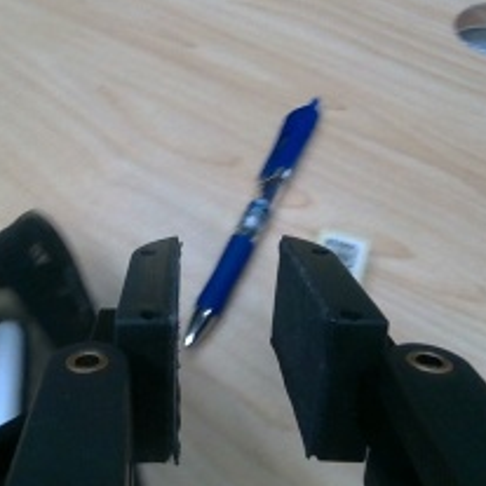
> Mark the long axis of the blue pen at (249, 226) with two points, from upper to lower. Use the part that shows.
(312, 98) and (189, 347)
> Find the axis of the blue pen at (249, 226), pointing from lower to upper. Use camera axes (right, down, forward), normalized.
x=0.38, y=-0.78, z=0.50
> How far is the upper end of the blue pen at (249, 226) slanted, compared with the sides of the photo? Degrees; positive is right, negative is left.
26
